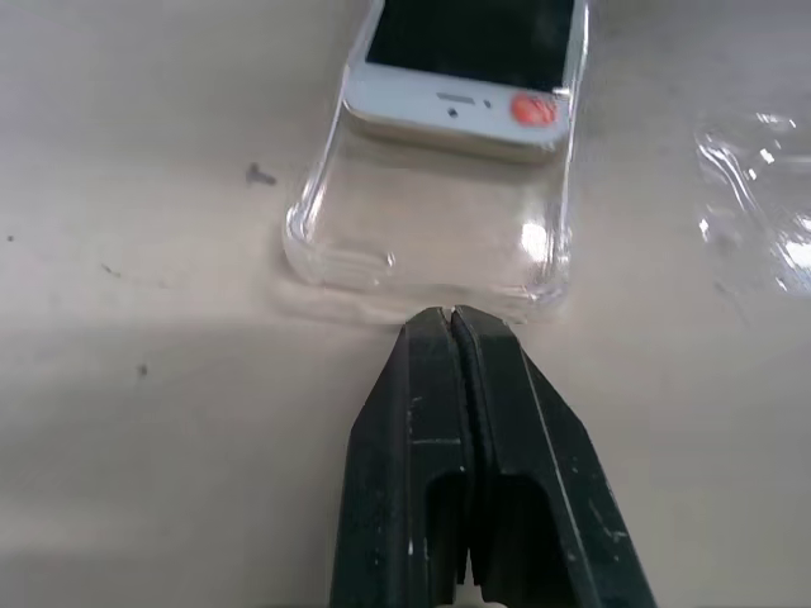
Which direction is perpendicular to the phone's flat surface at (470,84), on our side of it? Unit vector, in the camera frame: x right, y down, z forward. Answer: (0.04, -0.39, -0.92)
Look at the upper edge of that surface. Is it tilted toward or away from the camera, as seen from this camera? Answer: away
